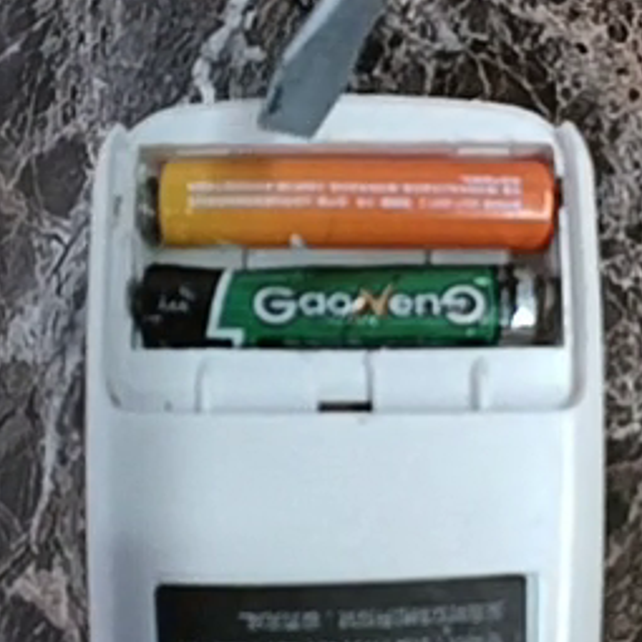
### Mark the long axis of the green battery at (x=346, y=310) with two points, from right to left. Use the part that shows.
(x=557, y=310) and (x=134, y=309)

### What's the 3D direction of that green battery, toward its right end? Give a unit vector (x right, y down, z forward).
(1.00, 0.00, -0.05)

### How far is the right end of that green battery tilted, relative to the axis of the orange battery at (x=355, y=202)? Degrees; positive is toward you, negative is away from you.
-1

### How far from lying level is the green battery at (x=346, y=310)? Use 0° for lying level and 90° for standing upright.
12 degrees.

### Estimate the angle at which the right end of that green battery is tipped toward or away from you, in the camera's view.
1 degree toward.

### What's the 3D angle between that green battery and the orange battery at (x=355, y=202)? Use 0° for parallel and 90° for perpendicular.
1 degree.

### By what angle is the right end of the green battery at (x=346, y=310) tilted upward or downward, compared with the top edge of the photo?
0 degrees.

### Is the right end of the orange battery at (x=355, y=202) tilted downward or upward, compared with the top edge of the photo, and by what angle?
1 degree down.

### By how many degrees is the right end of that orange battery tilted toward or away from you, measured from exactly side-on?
1 degree toward.

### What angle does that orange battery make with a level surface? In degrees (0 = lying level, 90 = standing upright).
12 degrees.

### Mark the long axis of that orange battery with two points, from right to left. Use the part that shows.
(x=555, y=207) and (x=154, y=200)

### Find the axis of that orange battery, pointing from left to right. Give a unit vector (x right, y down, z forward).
(1.00, 0.02, -0.06)

